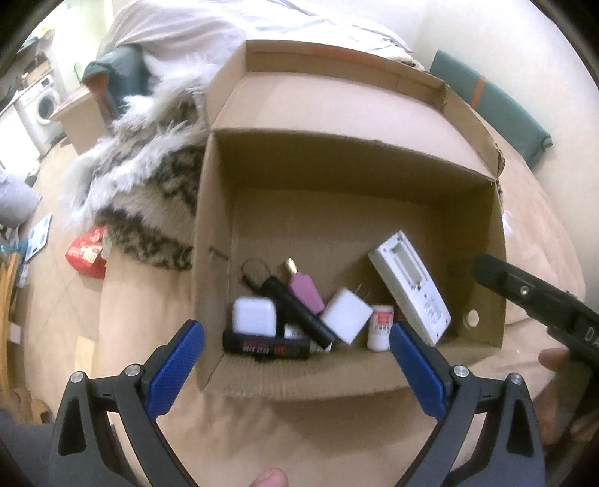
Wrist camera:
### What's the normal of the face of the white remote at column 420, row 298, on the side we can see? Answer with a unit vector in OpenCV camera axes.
x=0.31, y=-0.37, z=-0.87

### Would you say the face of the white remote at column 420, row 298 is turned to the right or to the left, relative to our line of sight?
Right

